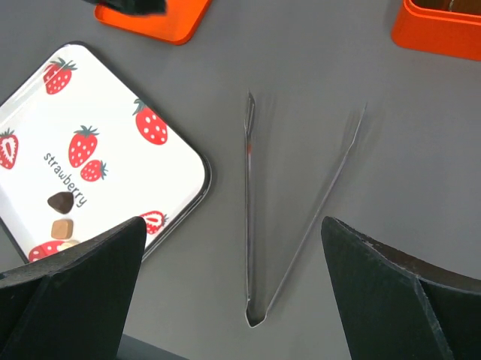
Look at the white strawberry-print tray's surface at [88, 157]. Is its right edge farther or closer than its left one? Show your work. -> Normal (right, down, forward): [-0.20, -0.25, -0.95]
Result: Closer.
